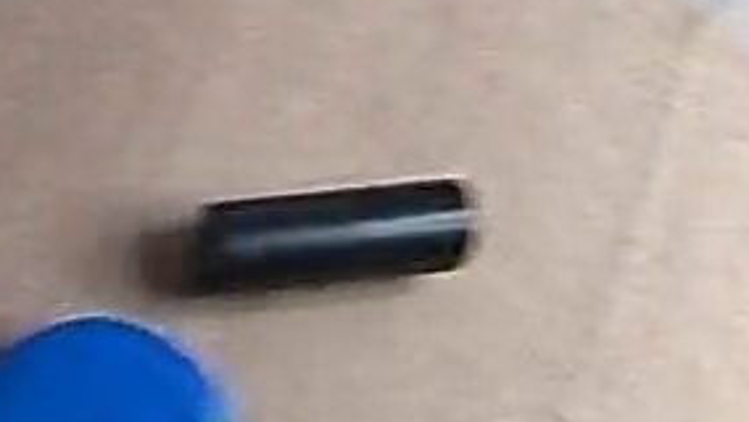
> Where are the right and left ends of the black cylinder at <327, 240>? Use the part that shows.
<477, 220> and <175, 257>
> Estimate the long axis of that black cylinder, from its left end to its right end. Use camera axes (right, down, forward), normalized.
[0.88, -0.08, 0.47]
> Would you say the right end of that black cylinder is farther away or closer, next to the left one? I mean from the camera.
farther away
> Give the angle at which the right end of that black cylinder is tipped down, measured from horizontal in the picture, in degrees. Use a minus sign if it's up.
-7
